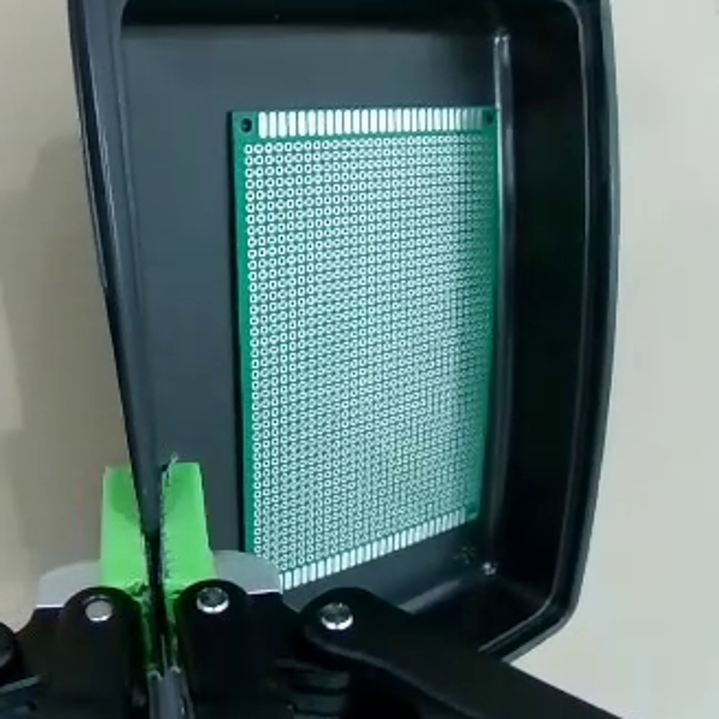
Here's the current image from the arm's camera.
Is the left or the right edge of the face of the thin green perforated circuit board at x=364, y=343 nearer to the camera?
The left edge.
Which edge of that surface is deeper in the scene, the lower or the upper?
The lower edge.
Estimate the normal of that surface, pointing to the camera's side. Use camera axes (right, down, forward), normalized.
(0.55, 0.25, -0.80)
